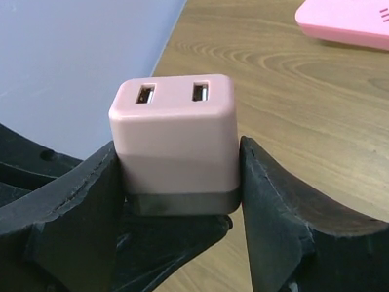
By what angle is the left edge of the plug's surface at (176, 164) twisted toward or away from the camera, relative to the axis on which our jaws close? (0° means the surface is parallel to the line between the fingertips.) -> 2 degrees away
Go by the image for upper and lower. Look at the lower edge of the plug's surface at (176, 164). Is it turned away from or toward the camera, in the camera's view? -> Away
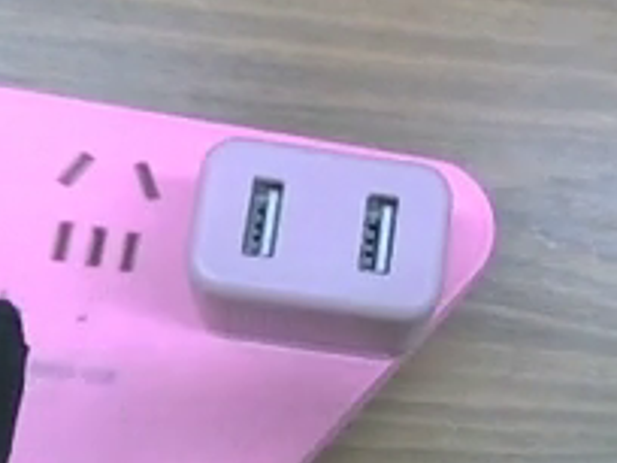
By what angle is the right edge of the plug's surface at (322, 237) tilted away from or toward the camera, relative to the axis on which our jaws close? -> 5 degrees away
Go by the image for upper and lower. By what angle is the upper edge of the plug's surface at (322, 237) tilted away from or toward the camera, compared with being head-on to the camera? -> 7 degrees away
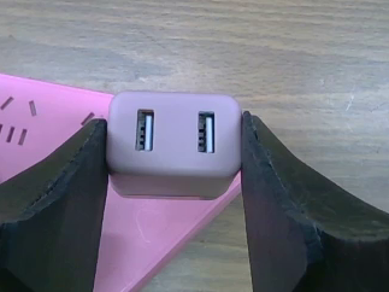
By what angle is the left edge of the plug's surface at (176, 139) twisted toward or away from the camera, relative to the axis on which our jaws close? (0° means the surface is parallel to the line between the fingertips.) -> 2 degrees toward
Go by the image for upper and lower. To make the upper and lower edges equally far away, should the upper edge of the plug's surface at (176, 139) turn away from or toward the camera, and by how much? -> Turn it 11 degrees toward the camera
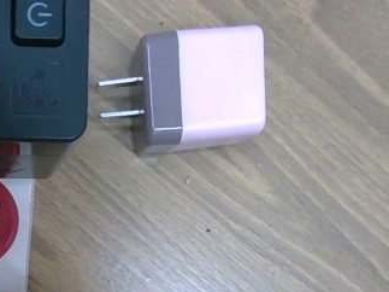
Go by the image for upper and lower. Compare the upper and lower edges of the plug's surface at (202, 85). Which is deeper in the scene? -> Upper
